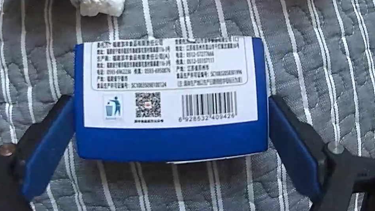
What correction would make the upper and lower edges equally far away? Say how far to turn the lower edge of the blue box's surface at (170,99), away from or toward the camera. turn it toward the camera by 2 degrees
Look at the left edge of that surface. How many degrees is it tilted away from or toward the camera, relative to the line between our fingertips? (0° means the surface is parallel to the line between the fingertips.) away from the camera by 2 degrees
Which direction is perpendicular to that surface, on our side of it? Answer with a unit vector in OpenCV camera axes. [0.06, 0.06, -1.00]
